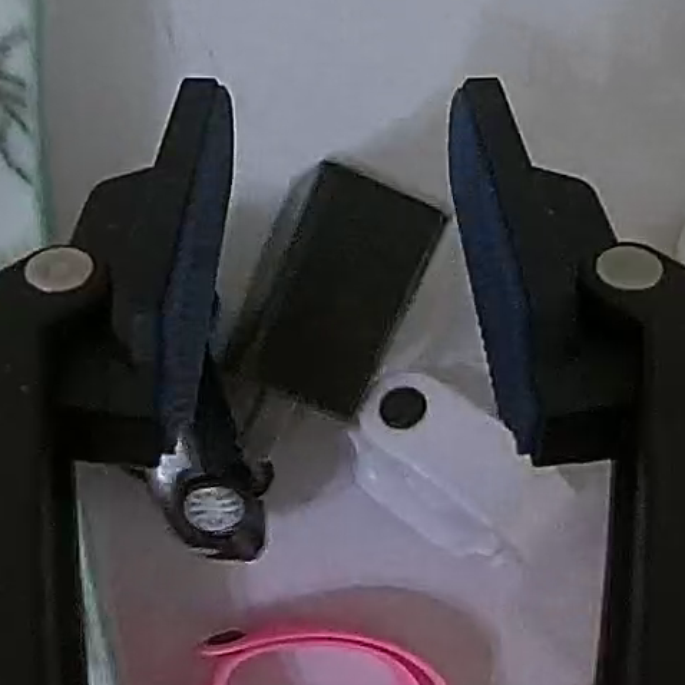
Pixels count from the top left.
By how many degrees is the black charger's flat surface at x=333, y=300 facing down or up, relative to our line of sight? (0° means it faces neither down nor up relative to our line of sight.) 0°.
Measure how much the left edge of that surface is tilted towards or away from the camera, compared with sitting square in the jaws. 11° towards.
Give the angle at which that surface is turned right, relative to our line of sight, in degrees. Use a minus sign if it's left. 12
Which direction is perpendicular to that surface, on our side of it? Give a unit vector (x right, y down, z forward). x=0.22, y=0.05, z=-0.97
